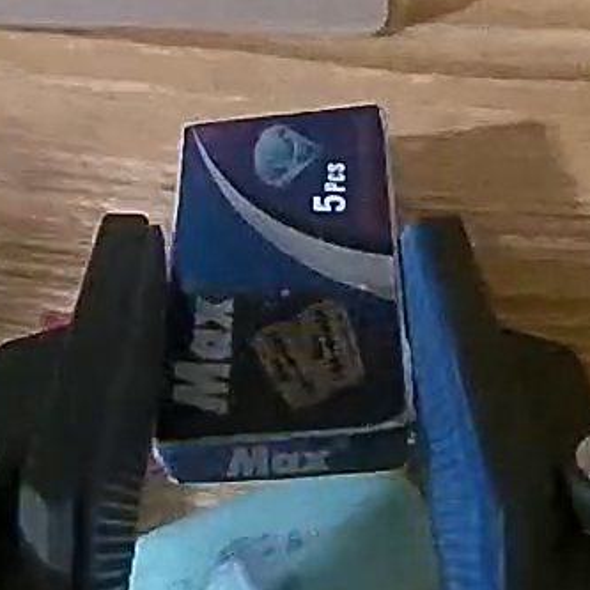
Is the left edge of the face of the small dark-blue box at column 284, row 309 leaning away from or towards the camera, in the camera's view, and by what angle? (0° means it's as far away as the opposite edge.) 2° away
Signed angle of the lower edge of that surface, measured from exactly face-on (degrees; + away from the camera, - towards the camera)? -28
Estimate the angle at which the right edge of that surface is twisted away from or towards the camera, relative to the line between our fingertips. 3° towards
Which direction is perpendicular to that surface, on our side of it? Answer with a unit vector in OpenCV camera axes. x=-0.02, y=-0.48, z=-0.87
